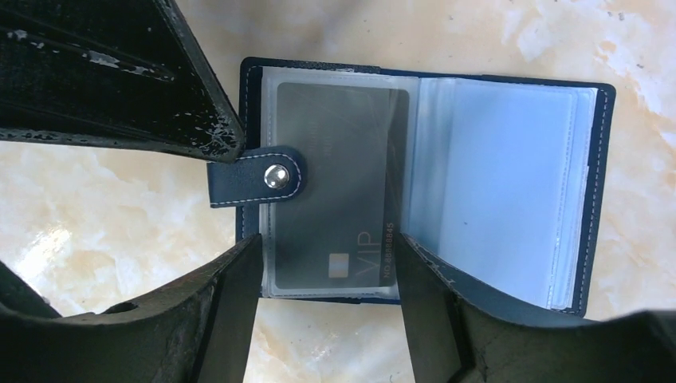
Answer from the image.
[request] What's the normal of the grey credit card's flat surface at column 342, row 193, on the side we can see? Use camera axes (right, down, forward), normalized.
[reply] [0.06, 0.10, -0.99]
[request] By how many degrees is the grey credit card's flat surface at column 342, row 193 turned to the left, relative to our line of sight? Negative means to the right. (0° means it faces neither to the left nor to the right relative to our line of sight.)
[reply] -4
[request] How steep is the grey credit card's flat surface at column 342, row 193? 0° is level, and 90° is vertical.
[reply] 6 degrees
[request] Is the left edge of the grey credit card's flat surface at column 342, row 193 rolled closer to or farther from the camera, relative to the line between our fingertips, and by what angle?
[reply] Closer by 3 degrees
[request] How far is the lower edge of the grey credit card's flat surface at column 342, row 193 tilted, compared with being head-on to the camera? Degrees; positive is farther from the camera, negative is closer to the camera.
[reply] 6
